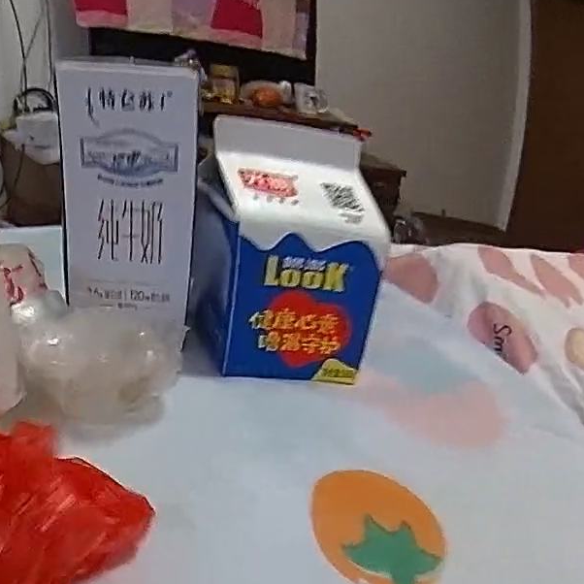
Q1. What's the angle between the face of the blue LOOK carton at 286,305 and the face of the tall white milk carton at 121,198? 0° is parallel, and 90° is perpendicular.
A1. 8°

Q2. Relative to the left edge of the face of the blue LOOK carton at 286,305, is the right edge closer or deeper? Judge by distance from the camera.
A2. deeper

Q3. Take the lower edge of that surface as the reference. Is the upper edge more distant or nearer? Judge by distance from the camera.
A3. nearer

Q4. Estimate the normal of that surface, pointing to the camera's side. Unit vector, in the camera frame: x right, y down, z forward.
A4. (0.37, 0.39, -0.84)

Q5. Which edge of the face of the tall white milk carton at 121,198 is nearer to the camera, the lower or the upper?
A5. upper

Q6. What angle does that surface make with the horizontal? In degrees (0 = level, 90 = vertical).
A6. 88°

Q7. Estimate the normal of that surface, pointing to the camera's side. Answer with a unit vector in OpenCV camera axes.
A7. (0.25, 0.40, -0.88)

